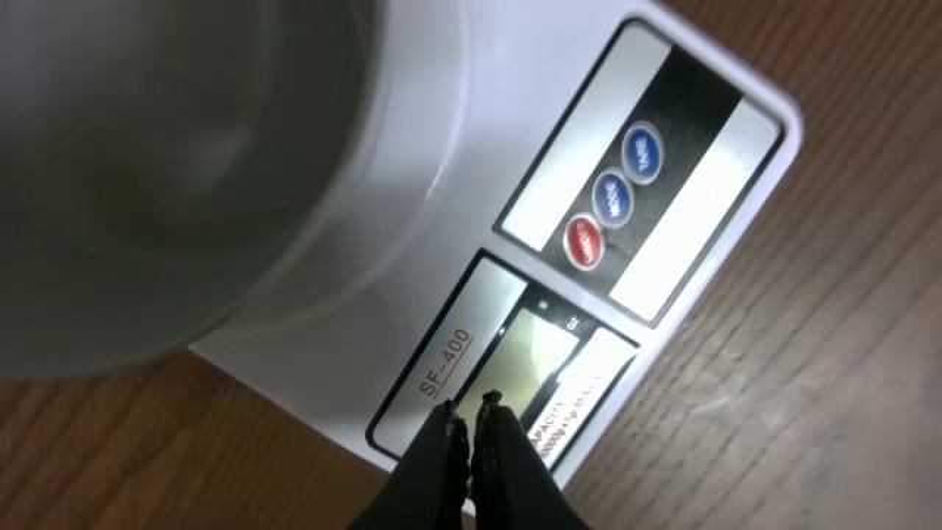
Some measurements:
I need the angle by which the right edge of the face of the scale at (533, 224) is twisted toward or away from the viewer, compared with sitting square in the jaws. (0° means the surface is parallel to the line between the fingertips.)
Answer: 1° away from the viewer
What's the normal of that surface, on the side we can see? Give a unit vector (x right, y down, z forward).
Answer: (0.02, 0.17, -0.99)
